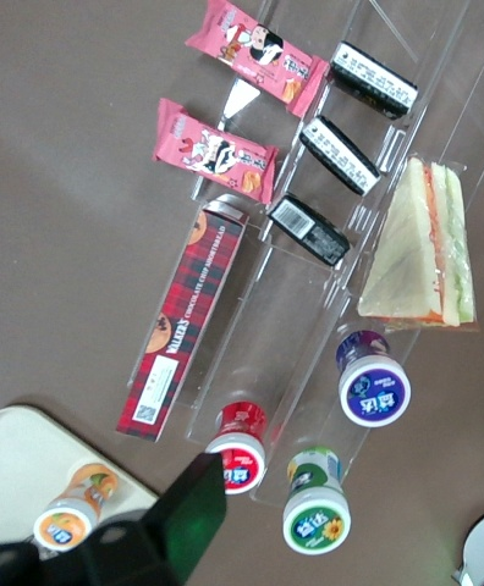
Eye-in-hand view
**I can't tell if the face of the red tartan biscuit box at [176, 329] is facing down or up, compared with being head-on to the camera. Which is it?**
Down.

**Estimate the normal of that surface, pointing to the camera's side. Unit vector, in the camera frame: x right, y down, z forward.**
x=-0.07, y=0.28, z=-0.96

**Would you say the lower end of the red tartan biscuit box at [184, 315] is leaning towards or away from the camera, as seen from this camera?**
Away.

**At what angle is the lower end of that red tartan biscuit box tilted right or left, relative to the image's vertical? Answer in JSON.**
{"direction": "left", "degrees": 22}

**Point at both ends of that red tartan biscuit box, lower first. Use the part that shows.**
[136, 436] and [228, 205]

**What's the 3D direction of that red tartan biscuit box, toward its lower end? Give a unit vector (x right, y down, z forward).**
x=-0.36, y=0.89, z=0.29

